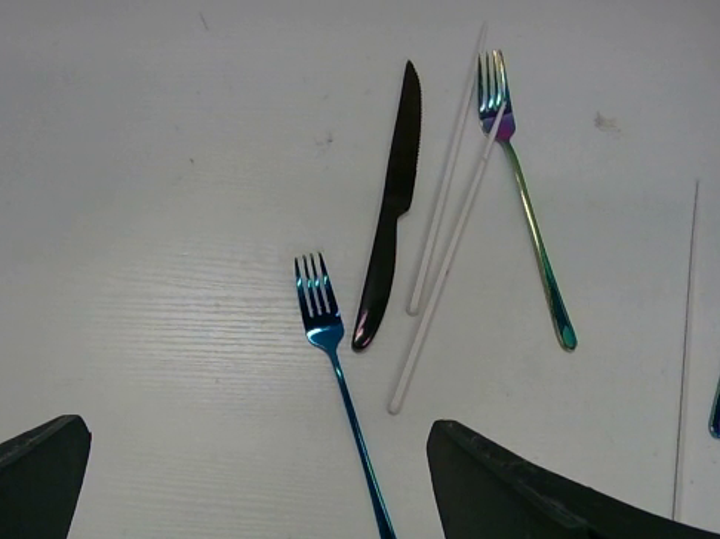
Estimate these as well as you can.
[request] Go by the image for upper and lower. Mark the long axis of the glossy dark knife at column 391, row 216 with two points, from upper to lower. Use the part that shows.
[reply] column 420, row 63 and column 364, row 352
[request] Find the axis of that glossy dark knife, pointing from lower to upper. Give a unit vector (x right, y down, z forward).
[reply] x=0.18, y=-0.90, z=0.40
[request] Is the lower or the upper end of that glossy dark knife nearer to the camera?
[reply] lower
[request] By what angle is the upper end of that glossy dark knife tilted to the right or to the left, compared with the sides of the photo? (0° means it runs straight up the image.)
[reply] 11 deg right
